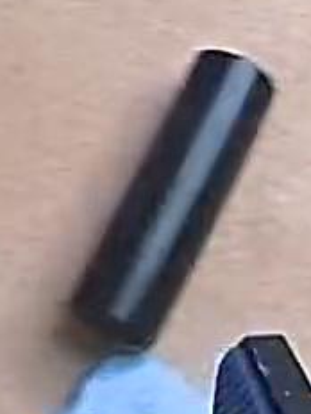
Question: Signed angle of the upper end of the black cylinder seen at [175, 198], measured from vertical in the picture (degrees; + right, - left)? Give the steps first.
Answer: Ends: upper [243, 57]; lower [105, 338]
Result: 26

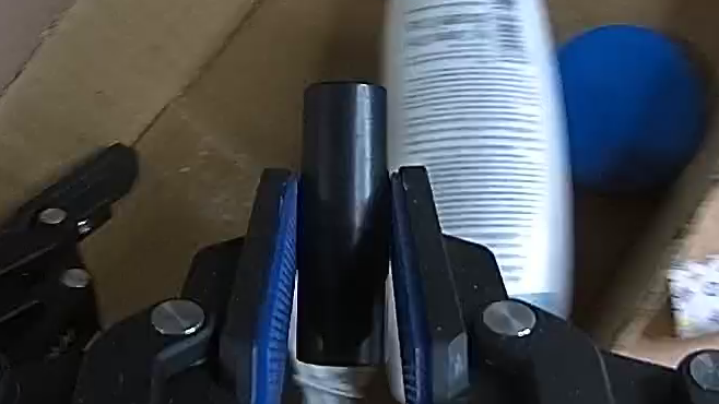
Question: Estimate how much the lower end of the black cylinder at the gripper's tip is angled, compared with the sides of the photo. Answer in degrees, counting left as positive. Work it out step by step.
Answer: Ends: lower [338, 365]; upper [347, 82]
Result: 2

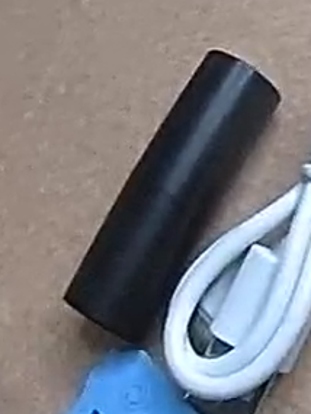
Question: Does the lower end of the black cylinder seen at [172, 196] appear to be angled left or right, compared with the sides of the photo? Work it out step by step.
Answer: Ends: lower [99, 329]; upper [251, 65]
Result: left

